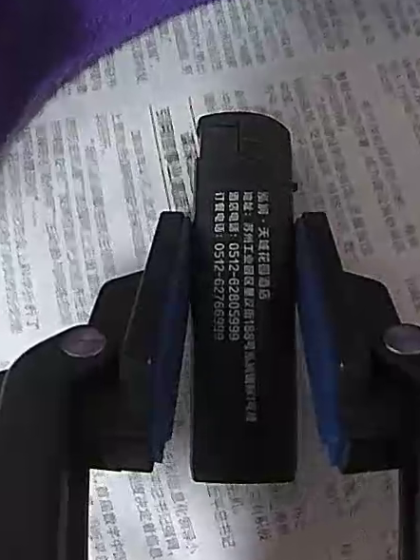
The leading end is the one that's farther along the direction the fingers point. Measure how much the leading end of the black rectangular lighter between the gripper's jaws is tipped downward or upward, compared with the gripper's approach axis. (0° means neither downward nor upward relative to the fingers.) Upward by 47°.
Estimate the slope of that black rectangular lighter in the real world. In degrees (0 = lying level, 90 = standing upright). 2°.
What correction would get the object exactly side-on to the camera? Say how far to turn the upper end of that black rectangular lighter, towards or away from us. Turn it towards us by 7°.
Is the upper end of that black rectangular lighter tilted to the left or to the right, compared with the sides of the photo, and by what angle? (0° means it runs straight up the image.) To the left by 1°.
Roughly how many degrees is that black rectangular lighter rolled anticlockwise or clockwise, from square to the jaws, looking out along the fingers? Anticlockwise by 1°.
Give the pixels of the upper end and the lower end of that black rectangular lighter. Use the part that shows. (239, 111) and (246, 485)
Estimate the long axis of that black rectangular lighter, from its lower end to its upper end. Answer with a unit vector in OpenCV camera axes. x=0.00, y=-0.99, z=0.14
